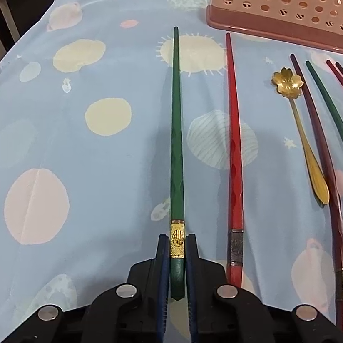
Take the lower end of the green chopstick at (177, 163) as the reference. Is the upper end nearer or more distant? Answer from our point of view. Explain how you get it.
Ends: upper (176, 27); lower (178, 299)
Axis, lower to upper (right, down, forward): x=0.00, y=-0.85, z=0.53
Result: more distant
